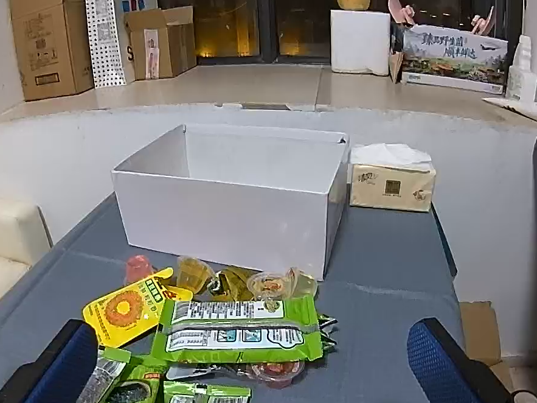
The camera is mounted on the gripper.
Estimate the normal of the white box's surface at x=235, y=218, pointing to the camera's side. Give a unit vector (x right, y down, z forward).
(-0.29, 0.48, -0.83)
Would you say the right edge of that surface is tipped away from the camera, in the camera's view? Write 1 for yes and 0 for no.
0
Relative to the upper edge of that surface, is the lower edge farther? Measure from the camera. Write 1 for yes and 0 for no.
1
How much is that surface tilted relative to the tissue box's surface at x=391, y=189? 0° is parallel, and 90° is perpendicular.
5°.
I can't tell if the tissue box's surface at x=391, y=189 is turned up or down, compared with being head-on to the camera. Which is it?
Down.
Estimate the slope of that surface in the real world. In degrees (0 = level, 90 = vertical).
88°.
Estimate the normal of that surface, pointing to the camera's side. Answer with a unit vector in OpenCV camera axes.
(-0.21, 0.51, -0.83)
